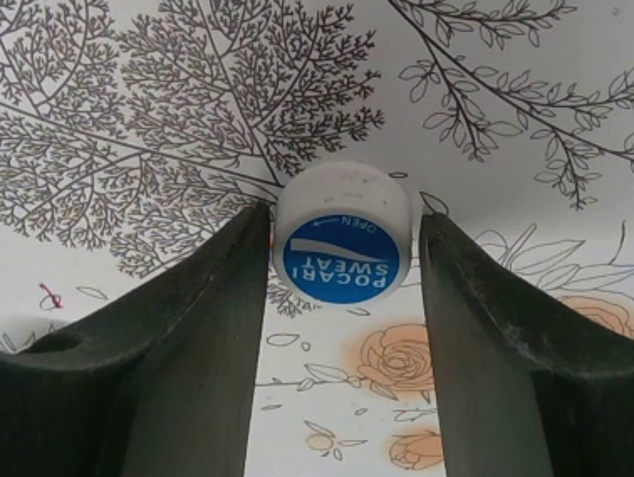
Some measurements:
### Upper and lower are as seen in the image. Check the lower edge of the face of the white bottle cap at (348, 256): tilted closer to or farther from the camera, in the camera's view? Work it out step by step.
Normal (right, down, forward): x=-0.05, y=0.57, z=-0.82
Result: Farther.

